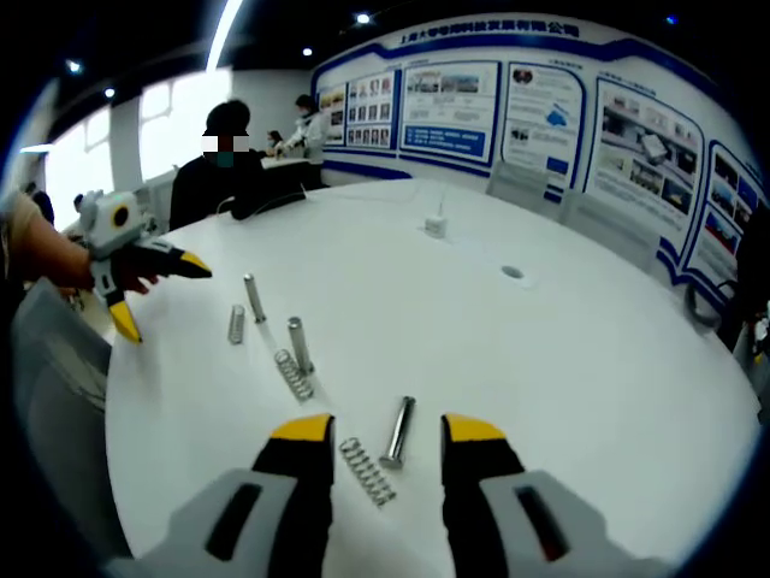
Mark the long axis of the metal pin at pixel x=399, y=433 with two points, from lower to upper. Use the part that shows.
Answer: x=389, y=468 and x=409, y=397
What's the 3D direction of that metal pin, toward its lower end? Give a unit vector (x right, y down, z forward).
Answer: x=-0.26, y=0.44, z=-0.86
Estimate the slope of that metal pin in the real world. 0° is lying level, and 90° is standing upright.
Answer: 6 deg
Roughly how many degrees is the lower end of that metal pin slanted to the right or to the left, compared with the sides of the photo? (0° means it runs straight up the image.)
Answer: 15 deg to the left
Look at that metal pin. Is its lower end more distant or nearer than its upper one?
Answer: nearer
